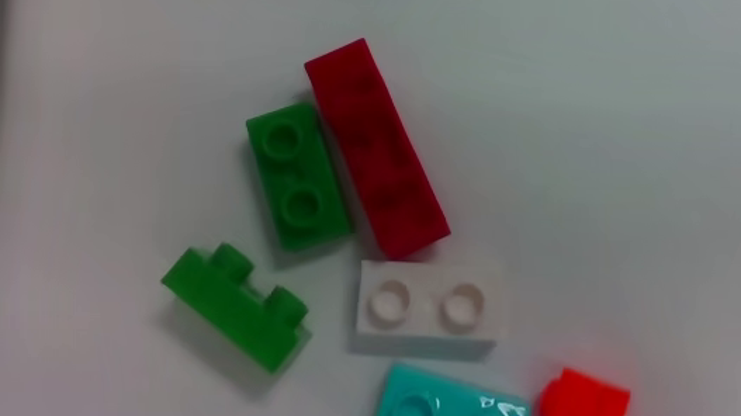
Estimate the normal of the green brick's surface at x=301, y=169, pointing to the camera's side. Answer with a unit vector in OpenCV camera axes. (-0.17, -0.06, -0.98)
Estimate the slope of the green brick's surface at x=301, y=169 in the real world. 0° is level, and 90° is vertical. 4 deg
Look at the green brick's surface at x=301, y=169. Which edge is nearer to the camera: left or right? the right edge
